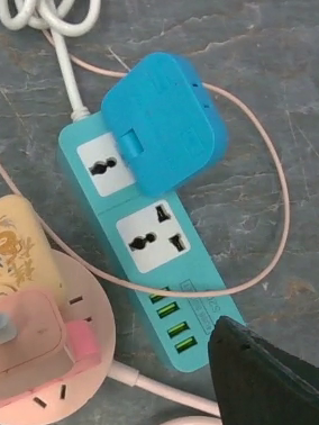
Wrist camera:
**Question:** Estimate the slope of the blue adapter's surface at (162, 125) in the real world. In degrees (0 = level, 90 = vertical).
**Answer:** 52°

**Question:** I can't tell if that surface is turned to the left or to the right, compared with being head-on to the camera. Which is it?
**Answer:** left

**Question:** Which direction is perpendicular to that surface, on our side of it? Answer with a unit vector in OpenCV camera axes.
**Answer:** (-0.55, 0.17, -0.82)

